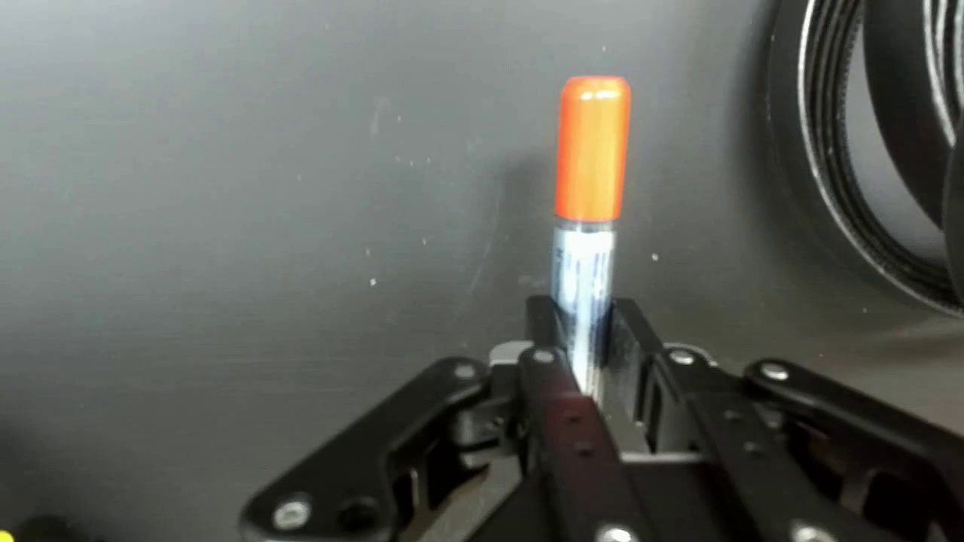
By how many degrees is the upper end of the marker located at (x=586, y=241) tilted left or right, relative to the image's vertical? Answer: right by 3°
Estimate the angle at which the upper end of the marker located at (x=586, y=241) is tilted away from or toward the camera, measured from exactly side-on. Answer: toward by 13°
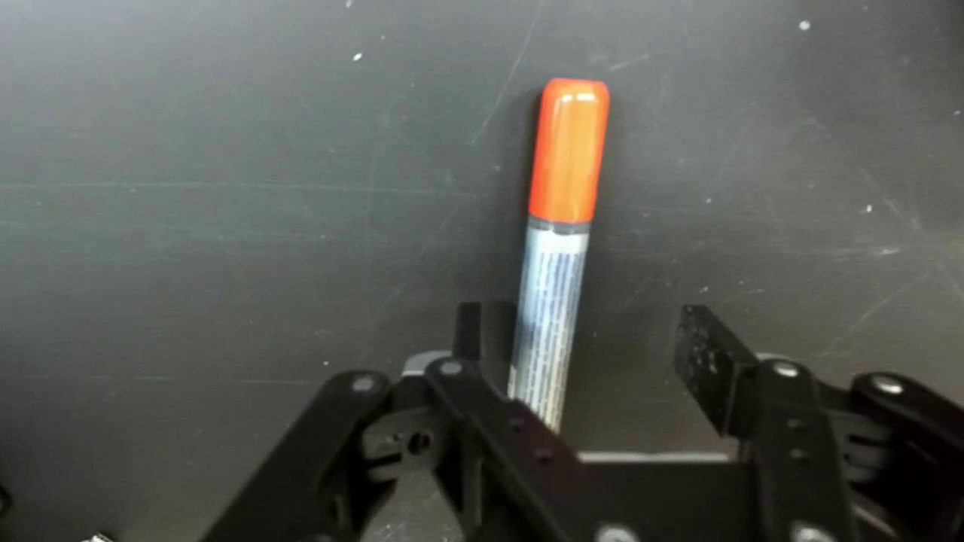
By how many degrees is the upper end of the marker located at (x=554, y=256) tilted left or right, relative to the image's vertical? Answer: right by 8°
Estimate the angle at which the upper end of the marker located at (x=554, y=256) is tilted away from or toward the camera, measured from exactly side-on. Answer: toward by 22°
